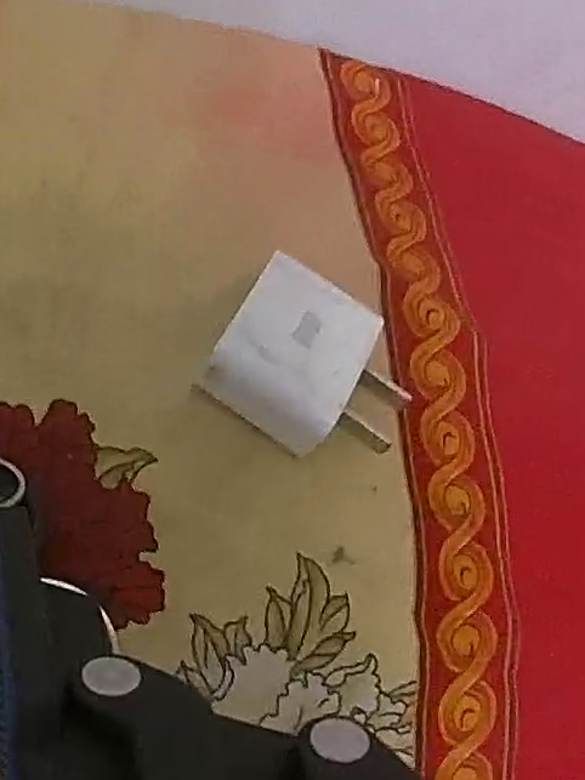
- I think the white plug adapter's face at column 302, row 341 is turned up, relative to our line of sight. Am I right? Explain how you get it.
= Normal (right, down, forward): (0.38, -0.37, -0.85)
Result: Yep
